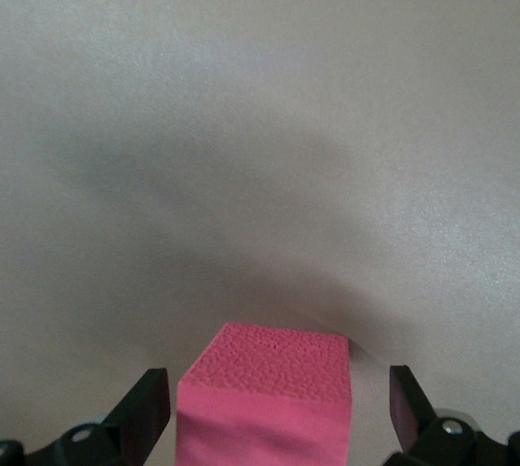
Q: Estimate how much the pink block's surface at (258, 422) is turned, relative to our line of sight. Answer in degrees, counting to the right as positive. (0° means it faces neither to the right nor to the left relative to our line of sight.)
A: -11
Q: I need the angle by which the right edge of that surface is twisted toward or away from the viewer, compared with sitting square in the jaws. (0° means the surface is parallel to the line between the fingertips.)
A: toward by 4°
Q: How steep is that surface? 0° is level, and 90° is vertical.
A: 6°
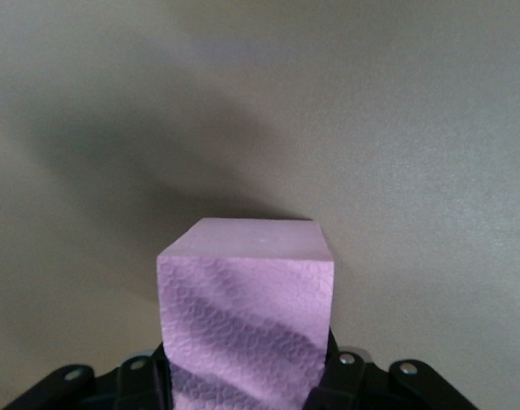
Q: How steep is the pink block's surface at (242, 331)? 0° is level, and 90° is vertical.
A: 6°
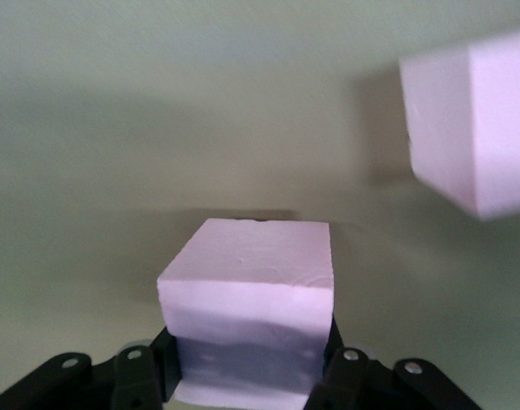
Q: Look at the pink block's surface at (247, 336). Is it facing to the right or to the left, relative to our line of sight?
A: left
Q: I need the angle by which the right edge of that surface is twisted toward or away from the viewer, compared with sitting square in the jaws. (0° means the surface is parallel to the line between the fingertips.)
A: toward by 5°
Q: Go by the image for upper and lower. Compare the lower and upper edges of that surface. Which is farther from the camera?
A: lower
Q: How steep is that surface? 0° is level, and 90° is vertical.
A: 4°
